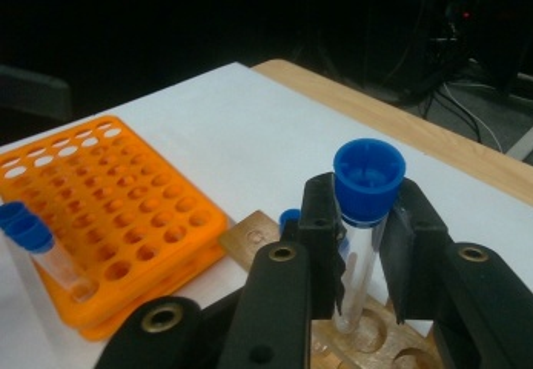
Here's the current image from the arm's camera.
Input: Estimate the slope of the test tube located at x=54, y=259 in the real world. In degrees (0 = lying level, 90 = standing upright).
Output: 82°.
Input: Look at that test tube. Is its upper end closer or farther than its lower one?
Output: Closer.
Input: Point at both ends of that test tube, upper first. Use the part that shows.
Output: x=17, y=219 and x=89, y=297
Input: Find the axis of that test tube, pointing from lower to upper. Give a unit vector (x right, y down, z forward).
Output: x=-0.01, y=-0.68, z=-0.73
